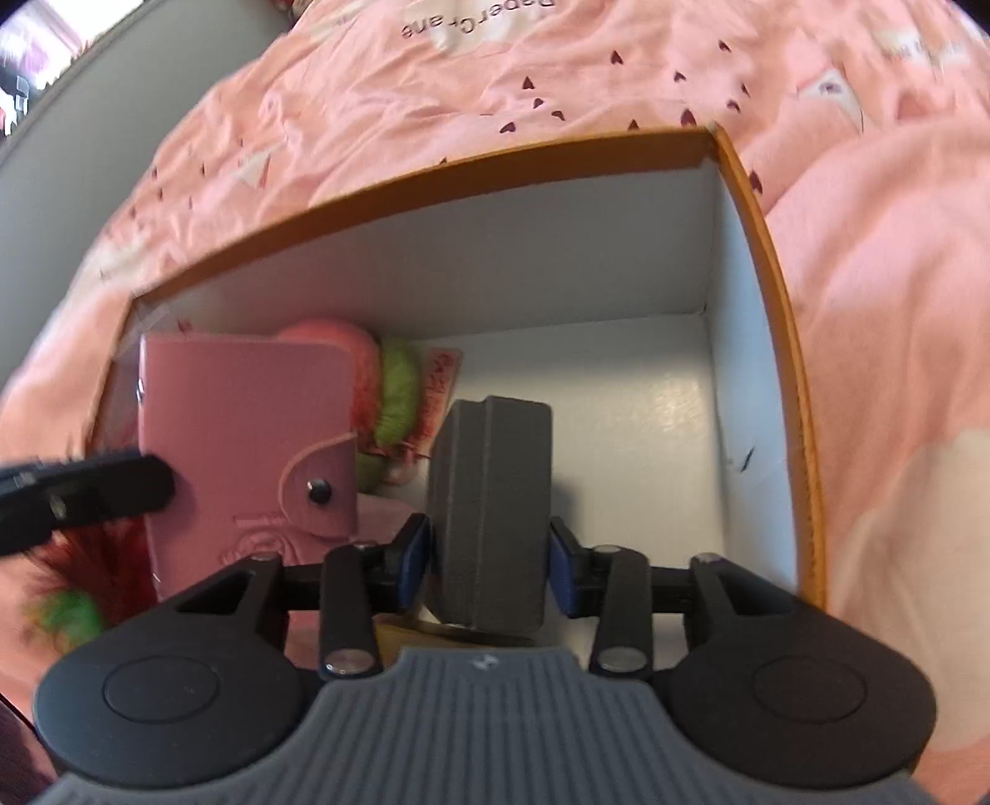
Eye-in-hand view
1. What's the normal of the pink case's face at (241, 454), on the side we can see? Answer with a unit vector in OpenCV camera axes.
x=0.59, y=-0.03, z=-0.81
